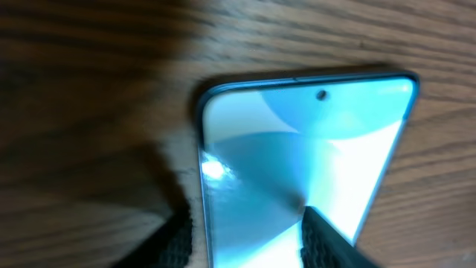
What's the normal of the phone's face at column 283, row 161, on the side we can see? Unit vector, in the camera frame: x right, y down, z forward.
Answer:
[0.24, 0.52, -0.82]
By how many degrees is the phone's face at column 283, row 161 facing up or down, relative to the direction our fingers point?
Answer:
6 degrees down
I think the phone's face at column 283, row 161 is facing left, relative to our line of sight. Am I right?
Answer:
nope
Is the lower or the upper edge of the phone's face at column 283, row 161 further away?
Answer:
lower
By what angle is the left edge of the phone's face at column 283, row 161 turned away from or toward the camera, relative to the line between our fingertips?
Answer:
14 degrees toward
